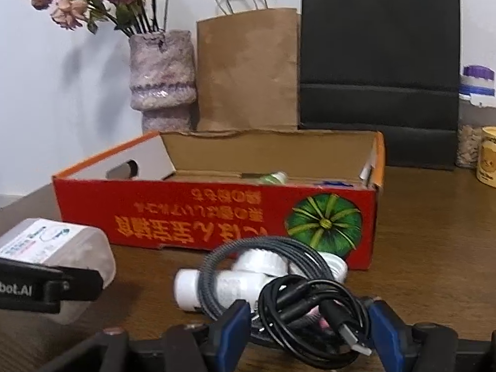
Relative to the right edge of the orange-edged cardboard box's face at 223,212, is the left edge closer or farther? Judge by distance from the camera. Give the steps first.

Normal (right, down, forward): (-0.32, 0.38, -0.87)
Result: farther

